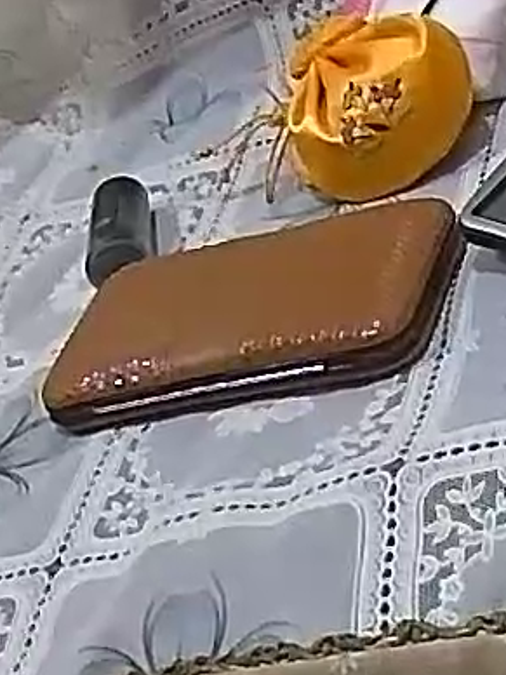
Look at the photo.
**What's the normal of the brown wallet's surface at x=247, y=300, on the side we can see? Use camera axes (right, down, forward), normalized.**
[-0.46, -0.72, -0.53]

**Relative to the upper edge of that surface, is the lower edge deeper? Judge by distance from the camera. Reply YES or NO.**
NO

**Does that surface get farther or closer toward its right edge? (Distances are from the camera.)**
Closer.

